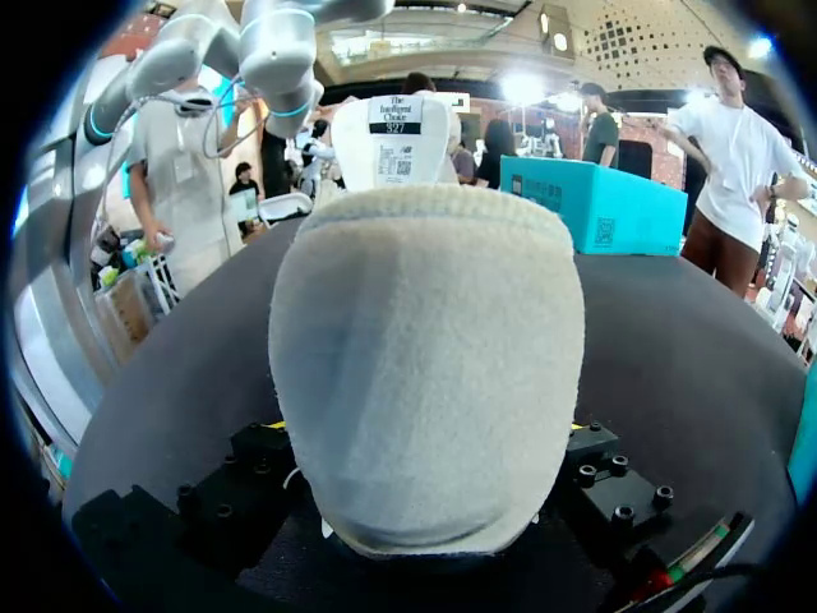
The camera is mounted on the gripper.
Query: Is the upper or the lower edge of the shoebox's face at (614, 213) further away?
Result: The lower edge
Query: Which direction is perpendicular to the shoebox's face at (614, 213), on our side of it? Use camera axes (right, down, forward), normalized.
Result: [0.06, 0.52, -0.85]
